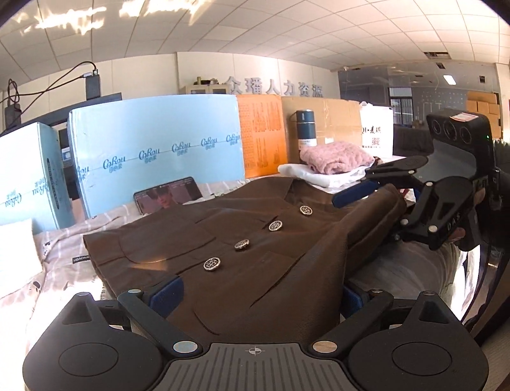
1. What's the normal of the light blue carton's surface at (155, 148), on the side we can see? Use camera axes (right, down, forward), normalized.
(0.72, 0.09, -0.69)
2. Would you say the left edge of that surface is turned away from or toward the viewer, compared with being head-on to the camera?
toward
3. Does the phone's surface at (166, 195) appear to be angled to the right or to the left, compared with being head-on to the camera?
right
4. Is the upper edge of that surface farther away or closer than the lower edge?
farther away
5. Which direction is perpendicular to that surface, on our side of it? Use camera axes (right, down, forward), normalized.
(0.50, -0.51, -0.70)
